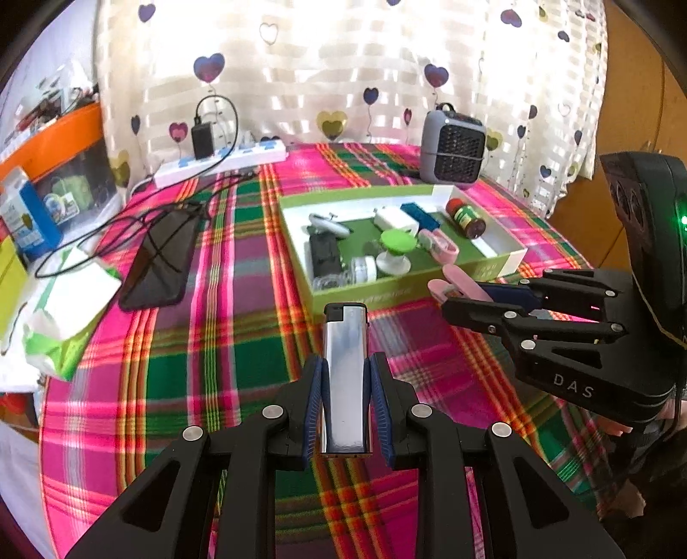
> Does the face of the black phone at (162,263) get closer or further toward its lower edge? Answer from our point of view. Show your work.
Normal (right, down, forward): x=0.08, y=-0.70, z=-0.71
Result: closer
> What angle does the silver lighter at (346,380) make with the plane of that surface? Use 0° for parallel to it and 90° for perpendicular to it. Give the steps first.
Ends: lower (343,457); upper (348,302)
Axis, upper to lower (right, down, forward): x=-0.03, y=0.81, z=-0.59
Other normal: x=0.08, y=-0.70, z=-0.71
Result: 8°
